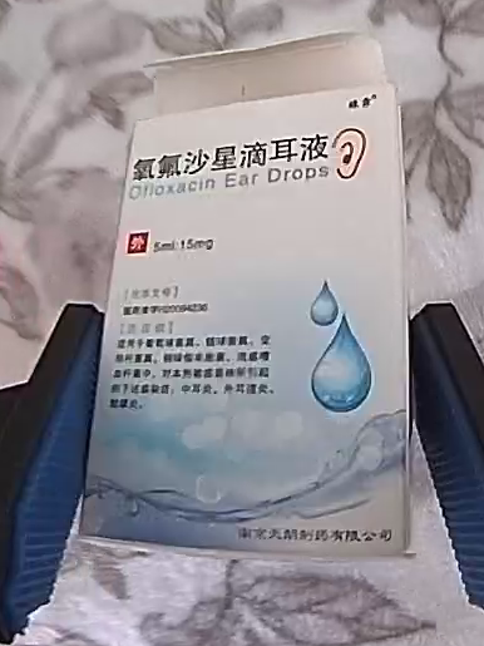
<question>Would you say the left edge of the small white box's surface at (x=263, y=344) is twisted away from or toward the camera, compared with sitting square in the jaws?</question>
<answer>Away from the camera.</answer>
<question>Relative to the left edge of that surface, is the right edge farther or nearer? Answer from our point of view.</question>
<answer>Nearer.</answer>
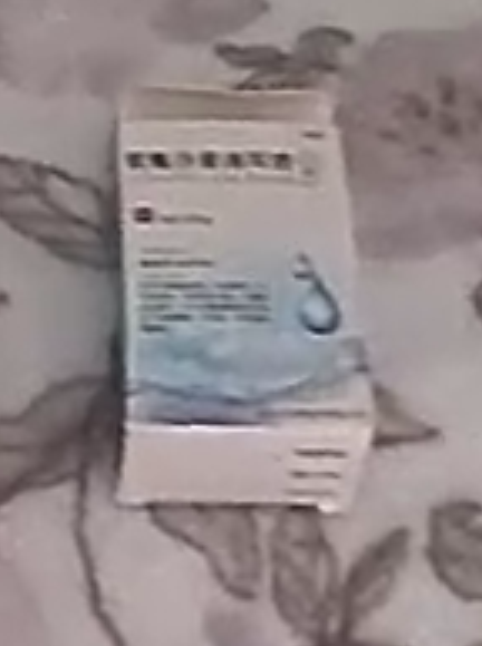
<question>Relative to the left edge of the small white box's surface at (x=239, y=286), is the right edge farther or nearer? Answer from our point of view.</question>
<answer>Farther.</answer>
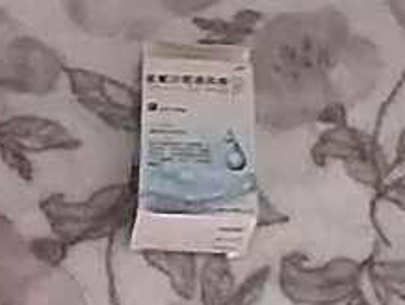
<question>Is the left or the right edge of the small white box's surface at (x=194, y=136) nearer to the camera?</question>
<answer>The left edge.</answer>
